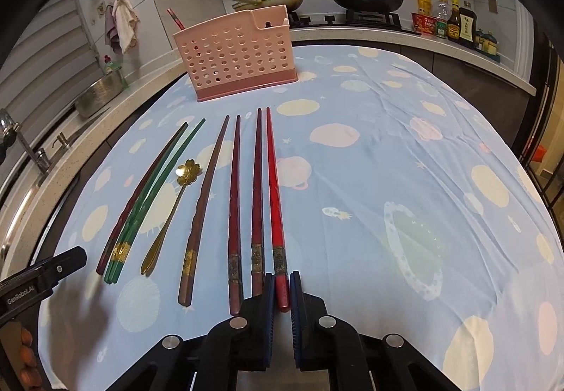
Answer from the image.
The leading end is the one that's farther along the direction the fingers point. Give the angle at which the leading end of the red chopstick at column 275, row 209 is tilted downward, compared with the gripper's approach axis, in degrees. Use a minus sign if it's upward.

-41

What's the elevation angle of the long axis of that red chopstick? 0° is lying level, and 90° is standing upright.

0°.

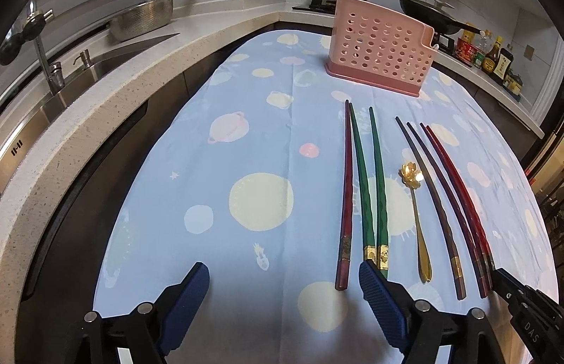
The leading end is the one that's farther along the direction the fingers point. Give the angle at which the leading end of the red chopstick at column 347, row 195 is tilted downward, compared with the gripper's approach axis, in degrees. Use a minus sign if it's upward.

-41

